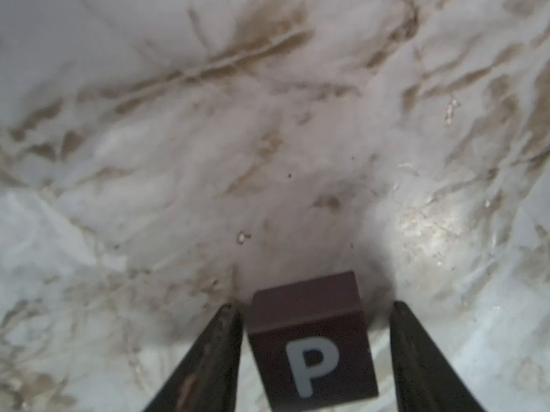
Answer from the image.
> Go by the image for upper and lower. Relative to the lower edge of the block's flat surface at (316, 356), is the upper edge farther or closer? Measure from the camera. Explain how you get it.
Normal (right, down, forward): [-0.09, 0.42, -0.90]
Result: Closer.
